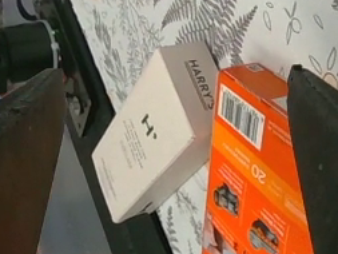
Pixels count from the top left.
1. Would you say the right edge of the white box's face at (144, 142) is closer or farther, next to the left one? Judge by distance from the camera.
closer
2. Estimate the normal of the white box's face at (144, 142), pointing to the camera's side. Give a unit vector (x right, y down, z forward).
[-0.87, 0.23, -0.45]
